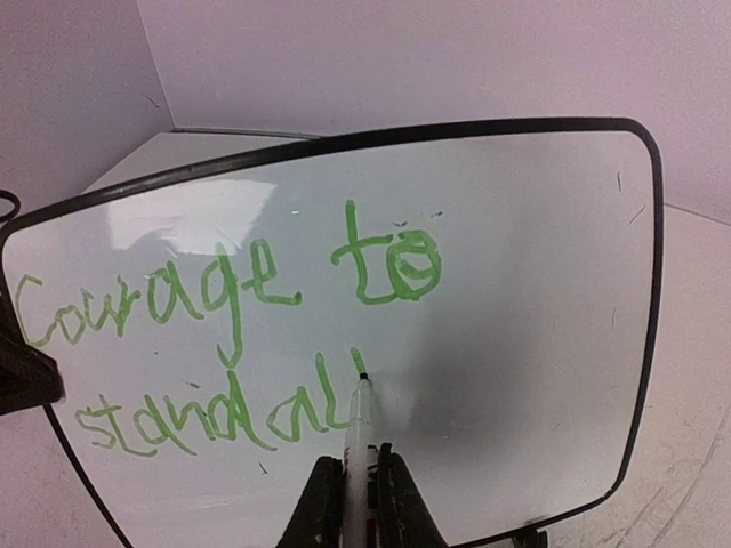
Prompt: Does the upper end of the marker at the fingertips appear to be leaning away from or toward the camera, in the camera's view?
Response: away

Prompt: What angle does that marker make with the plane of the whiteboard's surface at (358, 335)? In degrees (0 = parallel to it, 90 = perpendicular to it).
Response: 84 degrees

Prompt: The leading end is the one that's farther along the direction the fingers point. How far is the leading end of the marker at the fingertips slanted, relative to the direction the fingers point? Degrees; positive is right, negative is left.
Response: 1

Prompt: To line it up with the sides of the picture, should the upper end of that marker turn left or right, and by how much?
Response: turn it 1 degree left

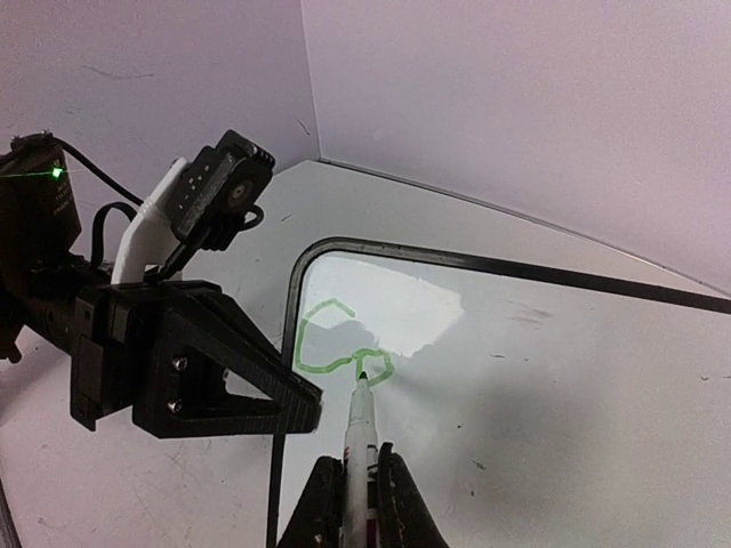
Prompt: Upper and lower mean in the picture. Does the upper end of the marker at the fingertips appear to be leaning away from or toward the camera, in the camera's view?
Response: away

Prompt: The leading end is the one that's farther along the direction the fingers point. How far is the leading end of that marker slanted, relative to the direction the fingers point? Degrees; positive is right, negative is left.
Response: 1

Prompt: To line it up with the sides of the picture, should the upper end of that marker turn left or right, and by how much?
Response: turn it 1 degree left

